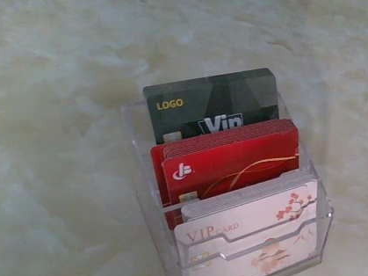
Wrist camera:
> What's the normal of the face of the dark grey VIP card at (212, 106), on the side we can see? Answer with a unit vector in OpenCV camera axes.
(0.26, 0.04, -0.96)
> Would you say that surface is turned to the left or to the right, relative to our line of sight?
right
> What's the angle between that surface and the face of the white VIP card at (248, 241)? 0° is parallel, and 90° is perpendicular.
9°
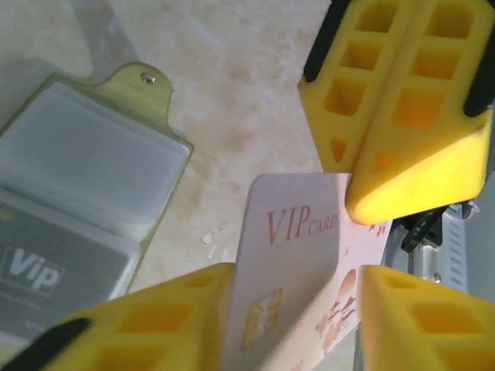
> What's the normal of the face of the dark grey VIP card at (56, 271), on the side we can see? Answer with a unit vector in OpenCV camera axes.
(0.45, -0.30, -0.85)
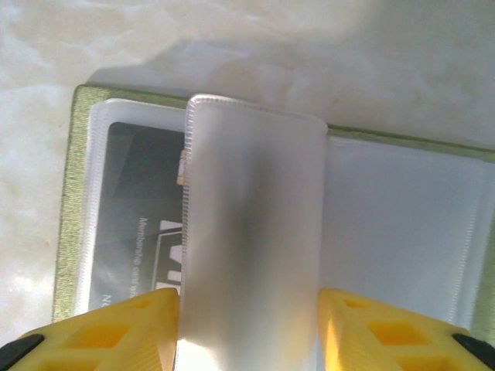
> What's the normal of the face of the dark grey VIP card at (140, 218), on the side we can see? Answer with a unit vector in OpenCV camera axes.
(0.02, 0.08, -1.00)
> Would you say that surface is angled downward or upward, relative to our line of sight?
down
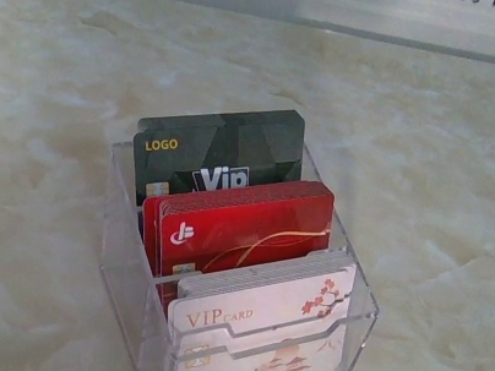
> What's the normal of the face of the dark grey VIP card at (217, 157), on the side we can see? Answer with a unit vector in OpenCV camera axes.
(0.54, 0.07, -0.84)
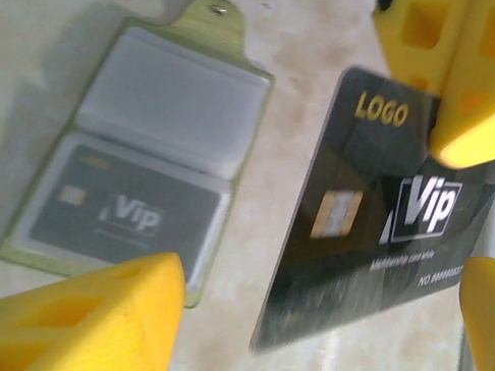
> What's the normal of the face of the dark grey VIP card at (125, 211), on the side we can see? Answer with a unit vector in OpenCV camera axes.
(0.17, -0.13, -0.98)
